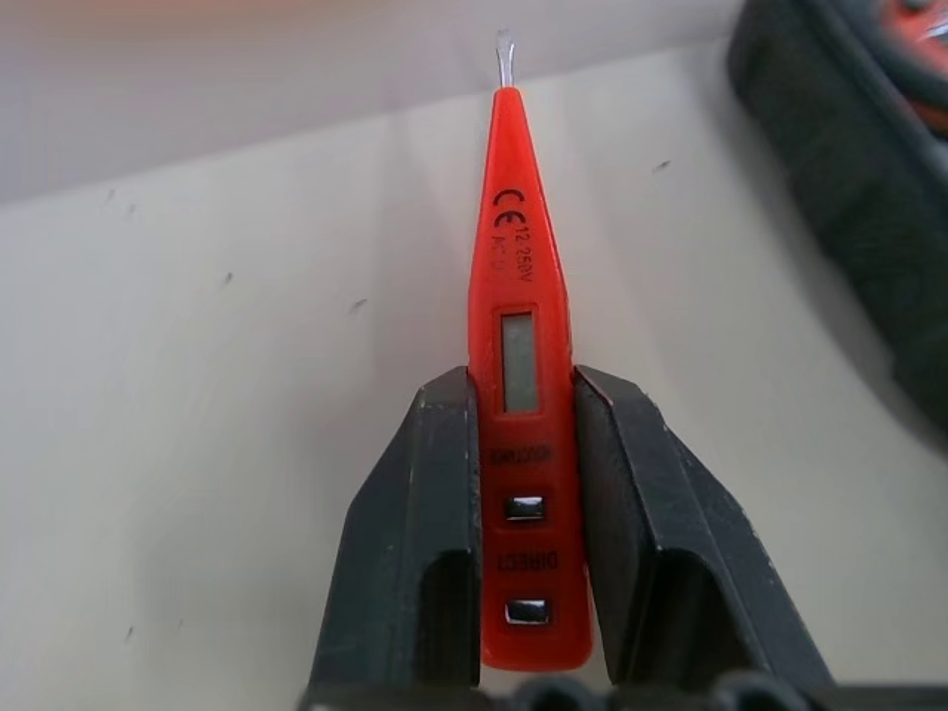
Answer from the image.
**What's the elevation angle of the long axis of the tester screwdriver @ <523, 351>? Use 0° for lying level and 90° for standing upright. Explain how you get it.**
Ends: upper <503, 31>; lower <543, 670>
Axis, lower to upper (right, down, forward): [-0.02, -0.91, 0.41]
Up: [0.00, -0.43, -0.90]
Result: 1°

